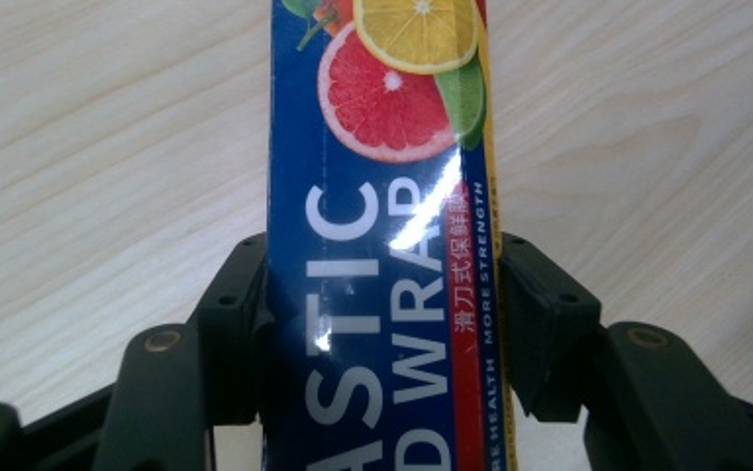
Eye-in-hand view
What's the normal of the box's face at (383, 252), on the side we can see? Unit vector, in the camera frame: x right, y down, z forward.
x=0.05, y=-0.17, z=-0.98
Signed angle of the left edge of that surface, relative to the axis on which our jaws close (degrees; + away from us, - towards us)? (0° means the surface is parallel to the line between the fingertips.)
2
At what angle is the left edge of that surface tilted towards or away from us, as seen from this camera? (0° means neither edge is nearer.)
Towards by 4 deg
